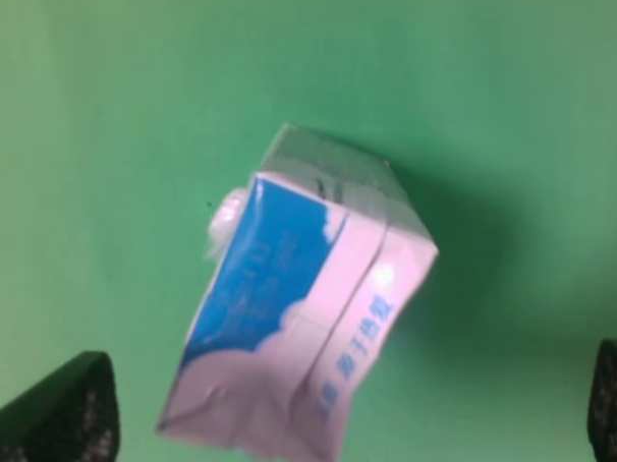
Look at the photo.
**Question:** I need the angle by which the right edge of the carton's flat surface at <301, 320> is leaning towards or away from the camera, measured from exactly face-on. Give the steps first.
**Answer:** Normal (right, down, forward): (-0.05, 0.30, -0.95)
Result: 4 degrees towards

